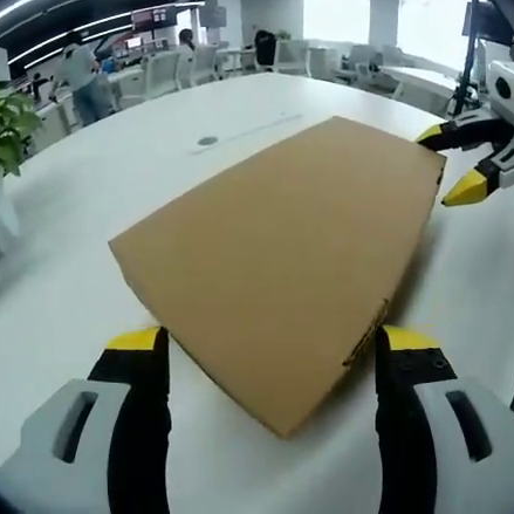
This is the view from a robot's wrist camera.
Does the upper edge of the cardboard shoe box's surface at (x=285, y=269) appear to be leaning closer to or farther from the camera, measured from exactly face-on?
farther
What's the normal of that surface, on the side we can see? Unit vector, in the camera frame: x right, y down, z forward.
x=-0.03, y=-0.62, z=-0.79
